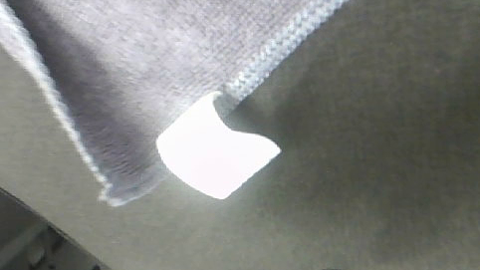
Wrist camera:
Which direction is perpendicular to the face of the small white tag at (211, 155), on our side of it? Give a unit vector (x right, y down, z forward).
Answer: (-0.12, 0.54, -0.83)
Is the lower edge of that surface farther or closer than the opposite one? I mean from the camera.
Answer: Farther.
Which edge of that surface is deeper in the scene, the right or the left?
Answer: The left edge.
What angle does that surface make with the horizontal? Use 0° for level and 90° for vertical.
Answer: 14 degrees.
